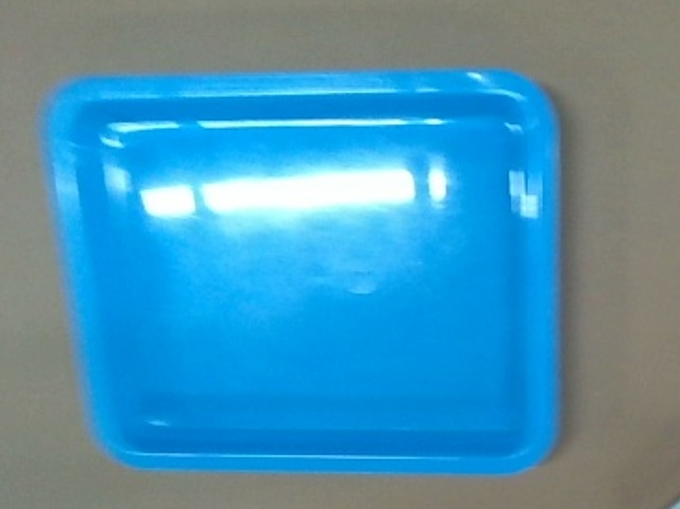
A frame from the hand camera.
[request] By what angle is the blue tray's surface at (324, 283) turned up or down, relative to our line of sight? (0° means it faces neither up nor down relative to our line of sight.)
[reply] 5° down
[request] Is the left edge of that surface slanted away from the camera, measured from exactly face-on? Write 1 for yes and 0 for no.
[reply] 1
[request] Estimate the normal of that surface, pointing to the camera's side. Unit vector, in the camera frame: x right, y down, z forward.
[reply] [-0.31, 0.05, -0.95]
